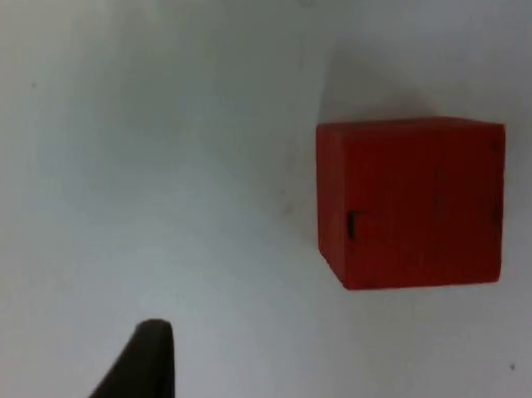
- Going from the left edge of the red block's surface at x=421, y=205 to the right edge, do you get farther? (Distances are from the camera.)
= yes
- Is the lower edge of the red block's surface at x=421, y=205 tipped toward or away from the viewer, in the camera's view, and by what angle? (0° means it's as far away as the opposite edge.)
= 7 degrees away from the viewer
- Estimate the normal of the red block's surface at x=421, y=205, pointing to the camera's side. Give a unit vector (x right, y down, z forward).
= [0.08, 0.11, -0.99]
